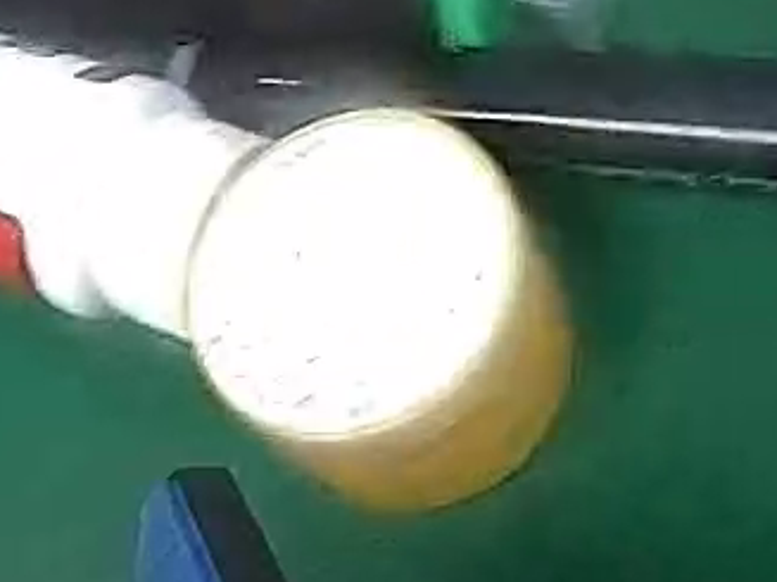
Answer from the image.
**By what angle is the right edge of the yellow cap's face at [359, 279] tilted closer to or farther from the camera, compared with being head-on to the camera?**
Closer to the camera by 19°

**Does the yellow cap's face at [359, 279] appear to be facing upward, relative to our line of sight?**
Yes

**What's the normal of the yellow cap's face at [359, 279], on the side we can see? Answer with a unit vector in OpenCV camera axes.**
[-0.28, -0.41, -0.87]

